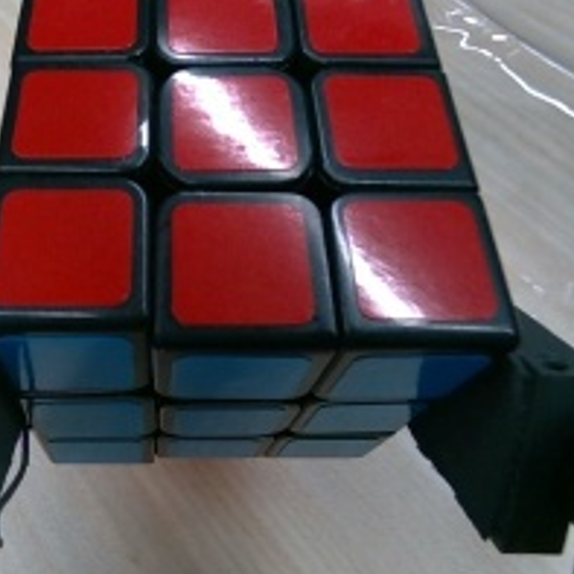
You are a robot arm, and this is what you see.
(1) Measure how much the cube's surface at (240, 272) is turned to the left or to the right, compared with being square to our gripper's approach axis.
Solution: 0°
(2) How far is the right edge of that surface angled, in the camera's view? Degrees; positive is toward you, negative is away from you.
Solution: -8
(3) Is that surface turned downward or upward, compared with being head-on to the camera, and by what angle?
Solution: up by 26°
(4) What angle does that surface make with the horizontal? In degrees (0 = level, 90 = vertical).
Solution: 6°
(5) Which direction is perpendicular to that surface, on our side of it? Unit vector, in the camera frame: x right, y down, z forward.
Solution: x=0.19, y=-0.41, z=-0.89
